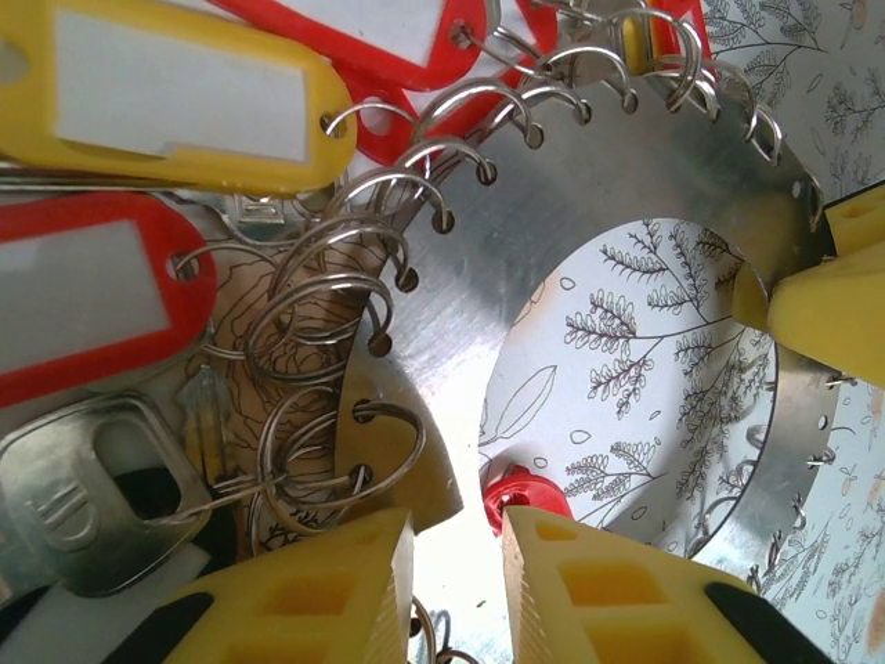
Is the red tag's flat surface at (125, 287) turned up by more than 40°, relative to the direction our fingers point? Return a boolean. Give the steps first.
Normal (right, down, forward): (0.47, 0.10, -0.88)
Fingers: (0.01, -0.43, 0.90)
Result: False
